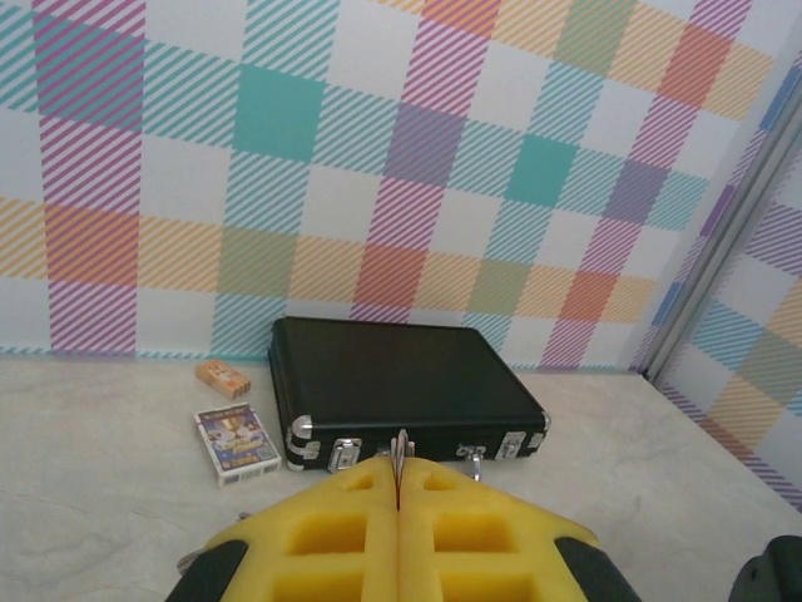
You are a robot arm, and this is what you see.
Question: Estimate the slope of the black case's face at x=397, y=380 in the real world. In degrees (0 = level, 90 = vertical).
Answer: 1°

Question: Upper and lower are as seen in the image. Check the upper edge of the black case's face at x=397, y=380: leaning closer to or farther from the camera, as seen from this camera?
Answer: farther from the camera

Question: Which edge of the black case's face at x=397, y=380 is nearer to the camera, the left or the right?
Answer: the left edge

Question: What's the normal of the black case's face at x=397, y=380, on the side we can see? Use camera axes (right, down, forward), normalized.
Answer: (0.25, -0.87, -0.42)

